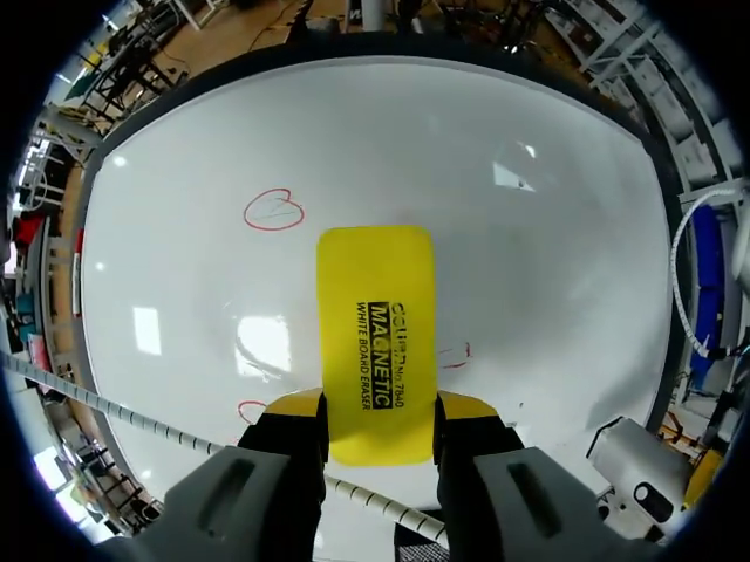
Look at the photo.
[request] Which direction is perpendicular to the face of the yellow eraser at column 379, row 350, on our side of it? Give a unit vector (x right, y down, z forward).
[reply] x=-0.02, y=-0.12, z=-0.99
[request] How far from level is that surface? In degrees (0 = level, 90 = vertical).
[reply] 6 degrees
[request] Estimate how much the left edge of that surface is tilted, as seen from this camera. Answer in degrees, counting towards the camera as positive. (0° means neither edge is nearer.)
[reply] 0
